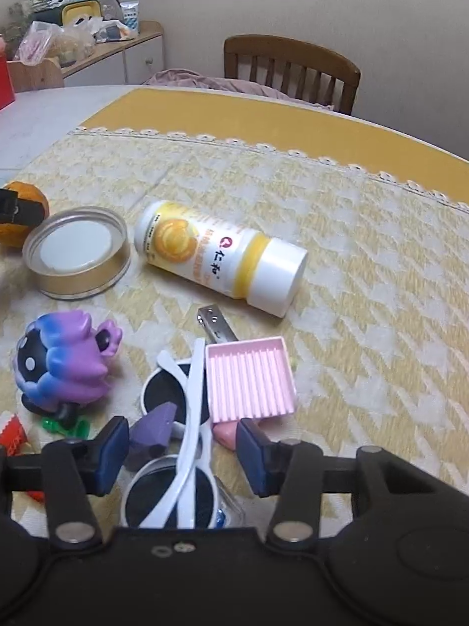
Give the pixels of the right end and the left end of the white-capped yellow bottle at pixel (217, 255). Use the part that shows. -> (298, 287) and (136, 225)
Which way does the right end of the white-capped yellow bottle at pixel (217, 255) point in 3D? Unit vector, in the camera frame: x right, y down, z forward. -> x=0.90, y=0.39, z=-0.21
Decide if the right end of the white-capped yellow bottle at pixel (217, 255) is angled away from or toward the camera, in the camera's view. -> Toward.
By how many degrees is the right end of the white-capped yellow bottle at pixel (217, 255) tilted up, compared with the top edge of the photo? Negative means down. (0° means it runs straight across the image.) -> -21
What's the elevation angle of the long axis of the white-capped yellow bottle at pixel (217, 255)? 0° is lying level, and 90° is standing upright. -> 1°.
